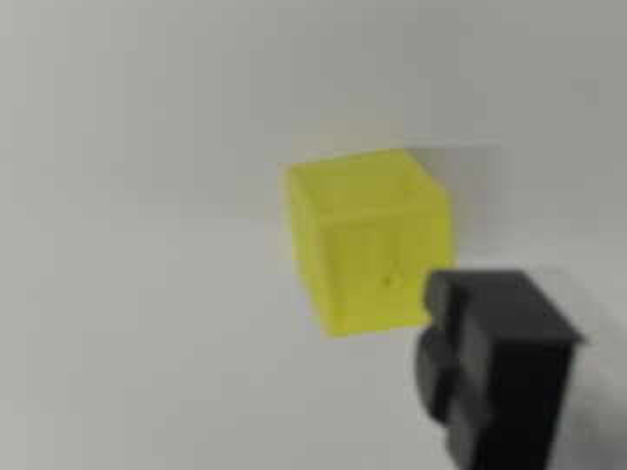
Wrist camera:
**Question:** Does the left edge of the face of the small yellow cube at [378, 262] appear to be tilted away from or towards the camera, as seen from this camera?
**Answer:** towards the camera

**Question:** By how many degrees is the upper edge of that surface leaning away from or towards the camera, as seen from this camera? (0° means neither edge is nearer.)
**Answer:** towards the camera by 32 degrees

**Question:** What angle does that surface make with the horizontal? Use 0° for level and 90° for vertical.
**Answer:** 3 degrees

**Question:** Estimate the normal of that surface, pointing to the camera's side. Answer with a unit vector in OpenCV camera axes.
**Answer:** [0.27, 0.49, -0.83]

